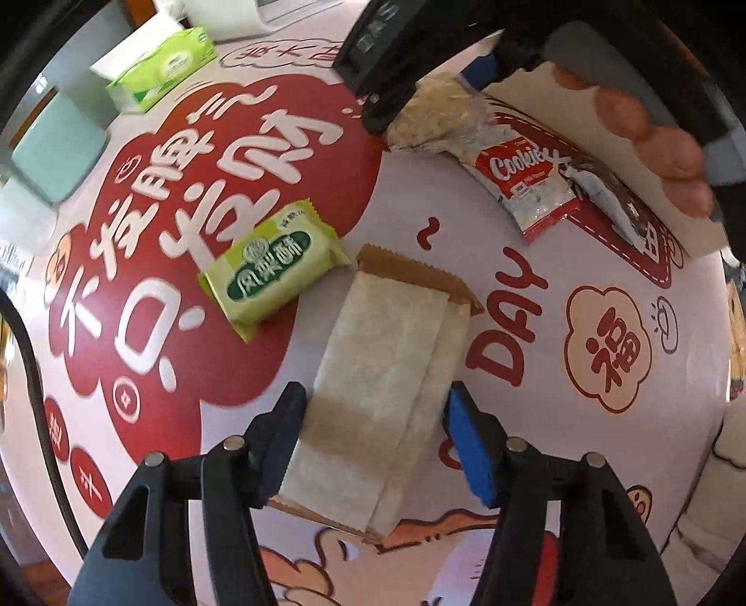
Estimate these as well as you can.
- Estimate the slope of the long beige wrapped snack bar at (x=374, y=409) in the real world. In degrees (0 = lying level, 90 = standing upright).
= 2°
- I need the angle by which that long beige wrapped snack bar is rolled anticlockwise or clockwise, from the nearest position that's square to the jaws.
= clockwise by 18°
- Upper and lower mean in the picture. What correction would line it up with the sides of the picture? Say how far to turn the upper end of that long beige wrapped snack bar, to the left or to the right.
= turn it to the left by 17°
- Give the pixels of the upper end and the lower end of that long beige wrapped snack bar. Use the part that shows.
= (x=411, y=282) and (x=334, y=532)
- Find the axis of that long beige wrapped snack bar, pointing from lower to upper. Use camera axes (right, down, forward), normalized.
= (0.28, -0.93, 0.25)
